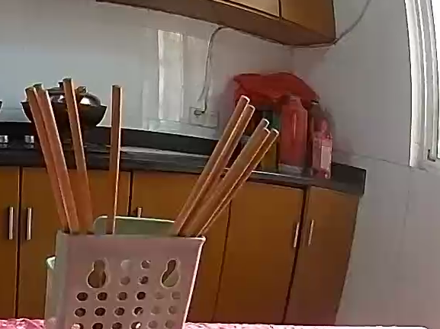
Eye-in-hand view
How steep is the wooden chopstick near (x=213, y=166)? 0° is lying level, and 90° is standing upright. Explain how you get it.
Ends: upper (x=251, y=100); lower (x=174, y=233)
Axis, lower to upper (right, down, forward): x=0.53, y=-0.84, z=-0.09
Up: x=0.13, y=-0.99, z=-0.03
Result: 65 deg
